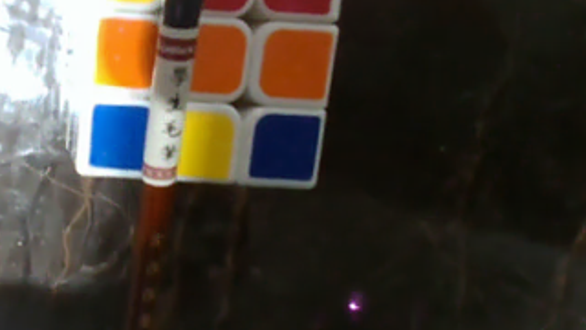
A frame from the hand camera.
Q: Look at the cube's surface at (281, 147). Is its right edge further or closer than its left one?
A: Further
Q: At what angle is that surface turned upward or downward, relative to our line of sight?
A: 9° down
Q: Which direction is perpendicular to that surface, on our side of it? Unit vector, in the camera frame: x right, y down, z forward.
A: x=0.27, y=0.17, z=-0.95
